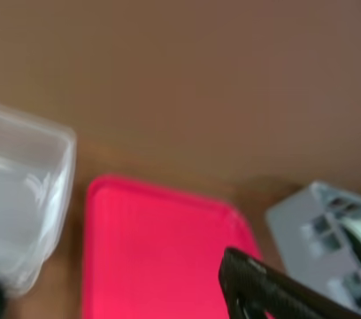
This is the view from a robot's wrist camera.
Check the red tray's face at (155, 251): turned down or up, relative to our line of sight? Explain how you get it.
Normal (right, down, forward): x=0.51, y=-0.64, z=-0.58
Result: Up
